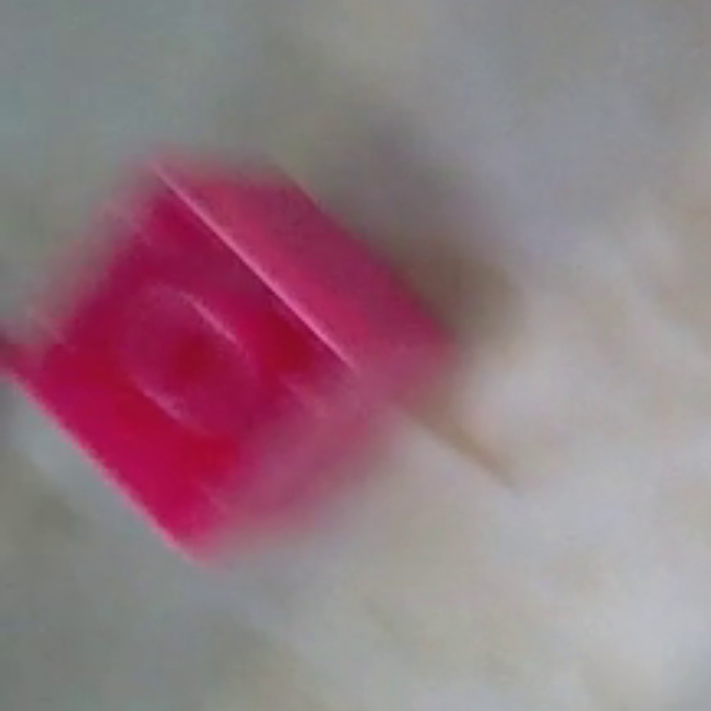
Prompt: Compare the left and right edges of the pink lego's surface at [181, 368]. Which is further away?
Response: Left

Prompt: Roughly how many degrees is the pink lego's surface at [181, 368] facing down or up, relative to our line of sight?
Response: 6° down

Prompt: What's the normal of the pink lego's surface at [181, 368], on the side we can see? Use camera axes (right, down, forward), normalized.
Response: (-0.54, 0.07, -0.84)

